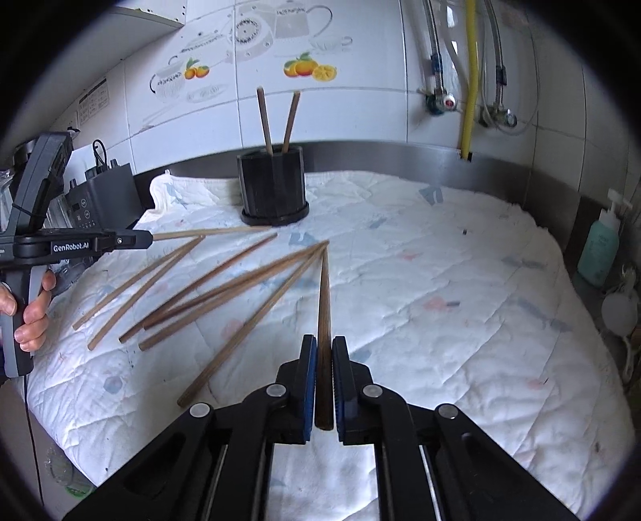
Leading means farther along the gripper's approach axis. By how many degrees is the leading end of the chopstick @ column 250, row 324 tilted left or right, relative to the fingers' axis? 28° right.
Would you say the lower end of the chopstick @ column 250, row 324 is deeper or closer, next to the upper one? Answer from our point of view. Closer.
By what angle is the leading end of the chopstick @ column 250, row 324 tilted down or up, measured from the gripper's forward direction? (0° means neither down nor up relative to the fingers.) 23° up.
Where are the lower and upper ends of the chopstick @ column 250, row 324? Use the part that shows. column 178, row 405 and column 324, row 245
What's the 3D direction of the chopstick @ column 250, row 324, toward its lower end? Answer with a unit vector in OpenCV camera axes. (-0.44, 0.50, -0.75)
